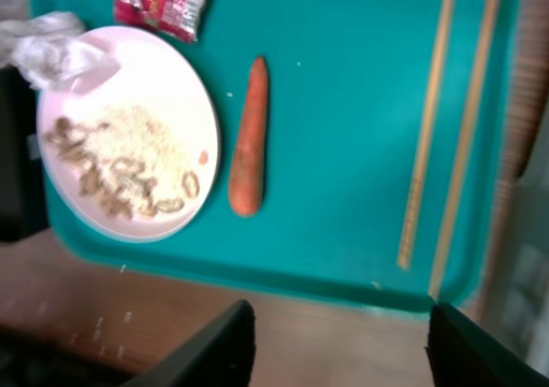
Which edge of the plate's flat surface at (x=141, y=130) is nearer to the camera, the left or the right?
The right edge.
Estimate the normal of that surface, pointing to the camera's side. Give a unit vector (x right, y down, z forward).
(-0.35, 0.17, -0.92)
